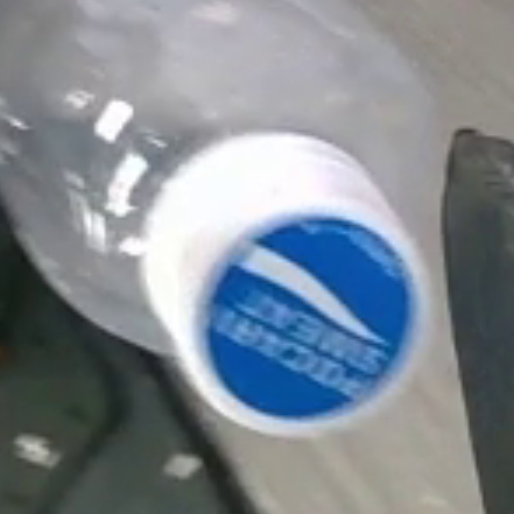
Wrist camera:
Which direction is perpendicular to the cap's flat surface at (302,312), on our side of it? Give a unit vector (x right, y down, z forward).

x=0.17, y=0.33, z=-0.93

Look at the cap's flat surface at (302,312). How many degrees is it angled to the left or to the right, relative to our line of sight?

12 deg right

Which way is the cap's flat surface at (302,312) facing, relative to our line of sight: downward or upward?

Down

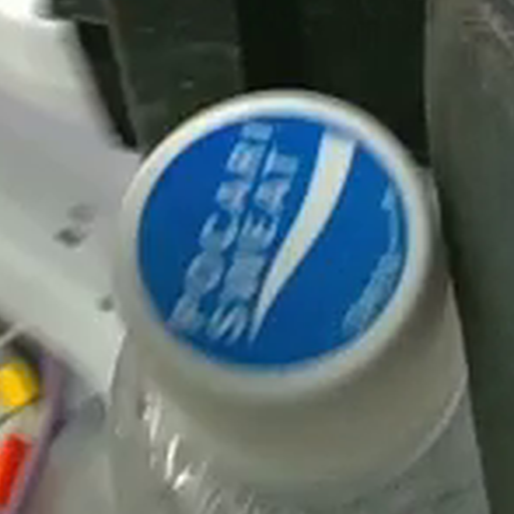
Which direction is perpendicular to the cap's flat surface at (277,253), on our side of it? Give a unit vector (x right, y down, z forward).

x=-0.19, y=-0.32, z=-0.93

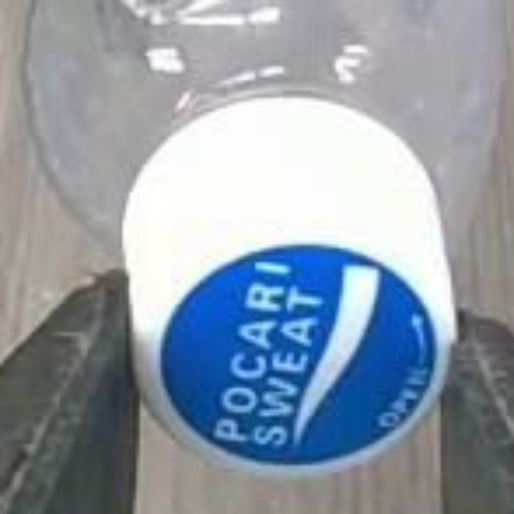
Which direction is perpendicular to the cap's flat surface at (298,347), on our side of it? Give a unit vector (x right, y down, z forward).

x=0.03, y=0.43, z=-0.90

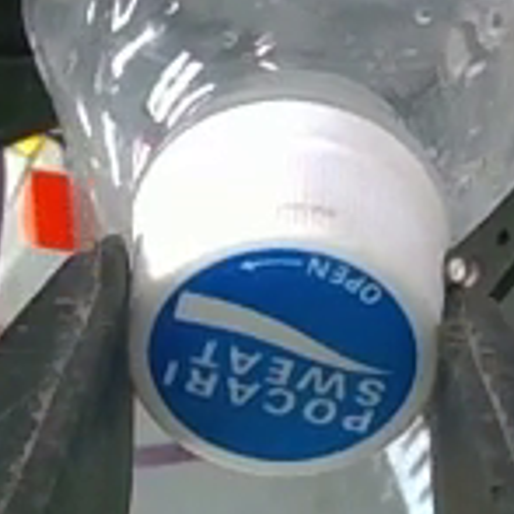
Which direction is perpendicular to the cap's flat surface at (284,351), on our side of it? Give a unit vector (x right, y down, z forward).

x=0.02, y=0.33, z=-0.94

